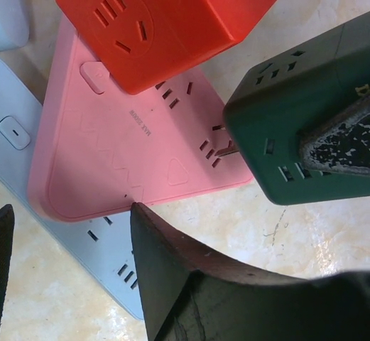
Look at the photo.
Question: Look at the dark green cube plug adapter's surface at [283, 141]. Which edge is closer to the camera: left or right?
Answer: the right edge

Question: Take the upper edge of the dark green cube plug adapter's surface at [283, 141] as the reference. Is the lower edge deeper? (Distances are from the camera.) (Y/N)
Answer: Y

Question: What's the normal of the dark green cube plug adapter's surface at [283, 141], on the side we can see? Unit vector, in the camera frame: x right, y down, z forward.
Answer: [-0.38, 0.54, -0.75]

